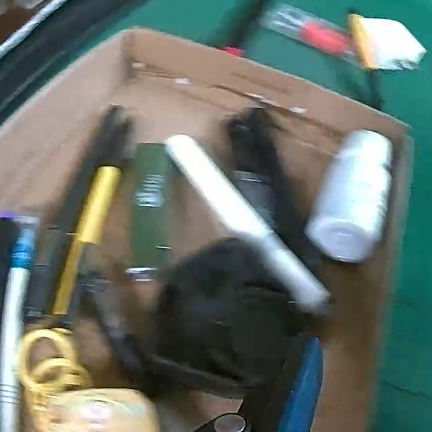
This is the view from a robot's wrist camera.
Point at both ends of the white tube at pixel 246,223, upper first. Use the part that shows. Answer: 170,135 and 326,309
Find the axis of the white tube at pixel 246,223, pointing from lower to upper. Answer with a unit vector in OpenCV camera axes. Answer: [-0.55, -0.63, 0.55]
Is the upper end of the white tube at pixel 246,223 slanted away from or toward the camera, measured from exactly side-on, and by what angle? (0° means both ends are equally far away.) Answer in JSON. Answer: {"direction": "away", "degrees": 33}
